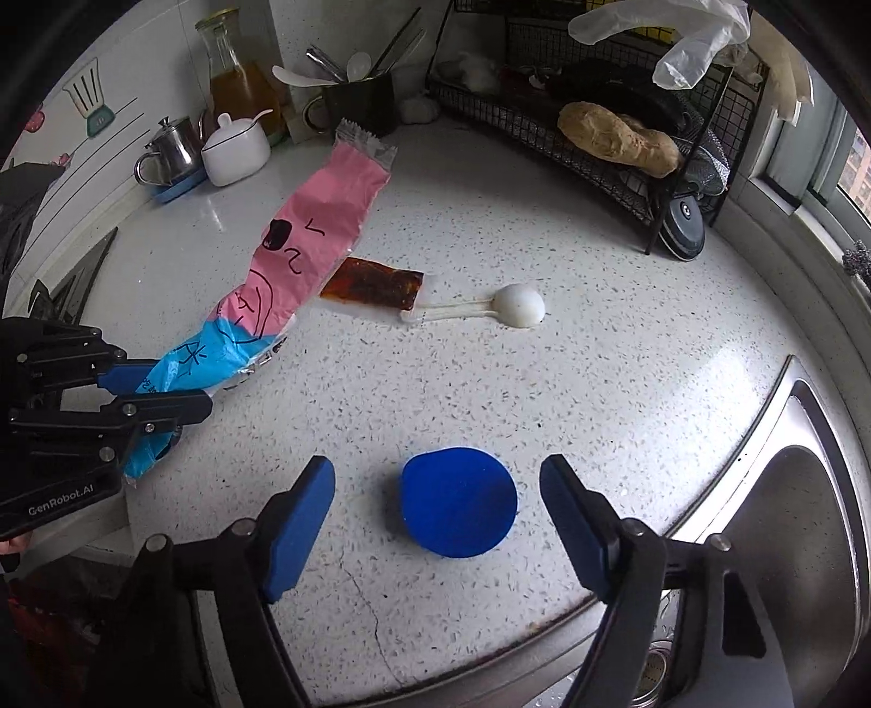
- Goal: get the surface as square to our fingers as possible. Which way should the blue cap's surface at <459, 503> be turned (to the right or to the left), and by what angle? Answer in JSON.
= {"turn": "right", "degrees": 4}
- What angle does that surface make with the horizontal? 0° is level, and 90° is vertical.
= 1°
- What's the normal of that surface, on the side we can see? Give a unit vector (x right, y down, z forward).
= (-0.05, -0.51, -0.86)
